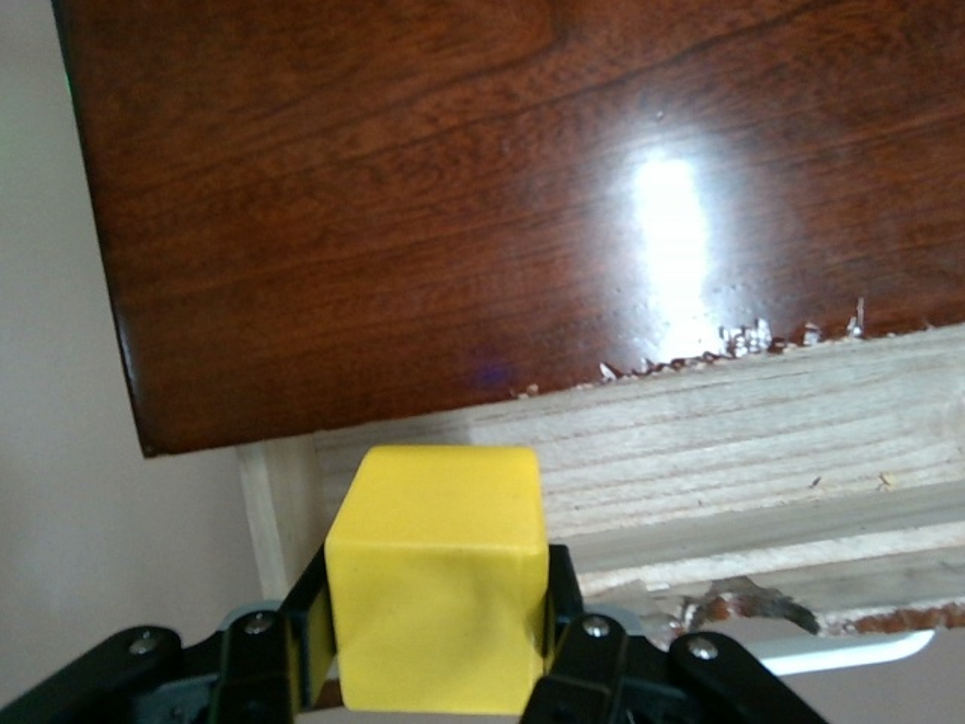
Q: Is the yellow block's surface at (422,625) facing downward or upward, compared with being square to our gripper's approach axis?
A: down
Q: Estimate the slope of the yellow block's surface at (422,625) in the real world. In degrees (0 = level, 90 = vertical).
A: 14 degrees
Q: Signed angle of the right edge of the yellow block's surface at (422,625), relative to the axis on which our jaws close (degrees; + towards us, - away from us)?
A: 3
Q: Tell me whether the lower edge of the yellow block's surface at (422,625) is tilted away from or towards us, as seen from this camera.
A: away
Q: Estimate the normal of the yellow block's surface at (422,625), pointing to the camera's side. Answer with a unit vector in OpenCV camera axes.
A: [-0.05, 0.29, -0.96]
